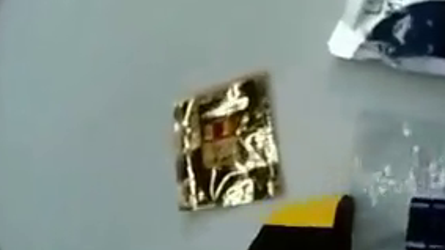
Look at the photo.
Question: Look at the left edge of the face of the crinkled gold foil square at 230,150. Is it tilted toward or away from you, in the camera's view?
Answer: Away from me

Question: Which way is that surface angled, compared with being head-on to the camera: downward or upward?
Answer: Upward

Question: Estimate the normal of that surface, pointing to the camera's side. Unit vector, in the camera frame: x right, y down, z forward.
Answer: x=-0.57, y=-0.23, z=-0.79

